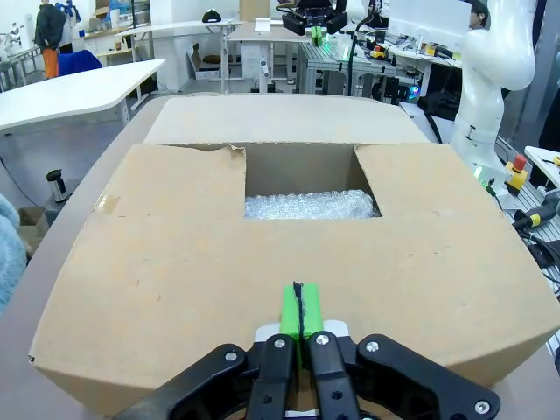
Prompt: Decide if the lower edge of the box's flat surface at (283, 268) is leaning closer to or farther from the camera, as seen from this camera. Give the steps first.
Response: Normal (right, down, forward): x=0.04, y=-0.80, z=-0.60
Result: Closer to the camera

